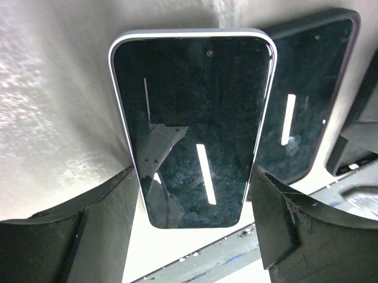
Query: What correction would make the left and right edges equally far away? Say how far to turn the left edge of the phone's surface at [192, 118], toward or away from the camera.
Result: Turn it away from the camera by 2 degrees.
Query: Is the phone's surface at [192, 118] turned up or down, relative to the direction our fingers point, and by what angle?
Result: Up by 11 degrees.
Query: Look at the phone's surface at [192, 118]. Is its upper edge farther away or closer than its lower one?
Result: Closer.
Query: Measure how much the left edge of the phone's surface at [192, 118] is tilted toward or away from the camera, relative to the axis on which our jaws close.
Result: Toward the camera by 3 degrees.
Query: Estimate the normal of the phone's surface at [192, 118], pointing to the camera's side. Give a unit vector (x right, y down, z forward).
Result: (0.02, 0.63, -0.78)
